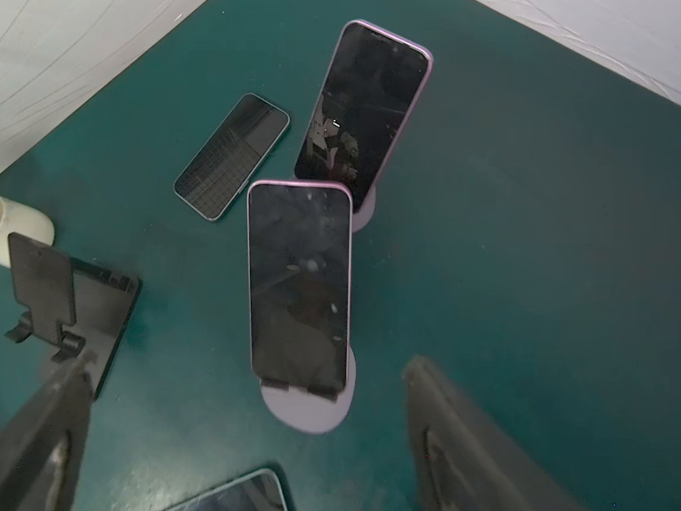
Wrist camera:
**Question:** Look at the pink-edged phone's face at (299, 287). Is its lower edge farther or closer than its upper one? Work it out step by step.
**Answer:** Normal (right, down, forward): (-0.07, 0.40, -0.91)
Result: farther

